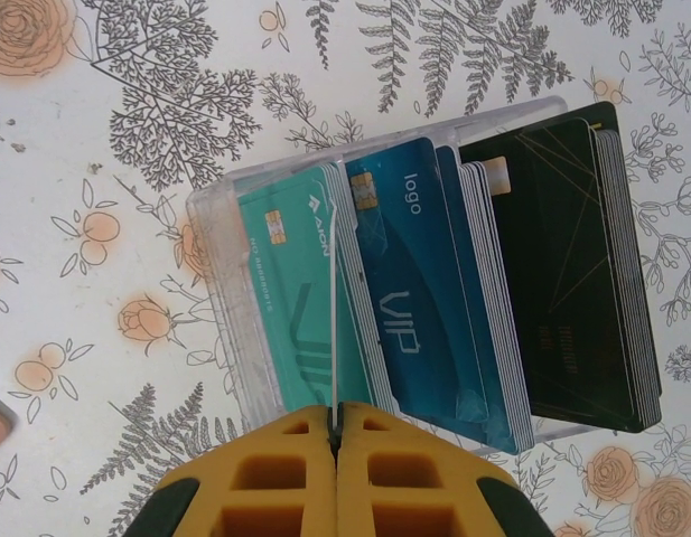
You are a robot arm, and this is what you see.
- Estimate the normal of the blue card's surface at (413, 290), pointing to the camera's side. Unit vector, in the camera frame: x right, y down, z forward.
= [-0.59, 0.24, -0.77]
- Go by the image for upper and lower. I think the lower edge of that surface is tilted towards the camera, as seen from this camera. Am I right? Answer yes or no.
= No
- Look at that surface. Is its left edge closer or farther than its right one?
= Farther
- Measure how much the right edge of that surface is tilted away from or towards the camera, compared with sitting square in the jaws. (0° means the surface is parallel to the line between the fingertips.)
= Towards by 38 deg
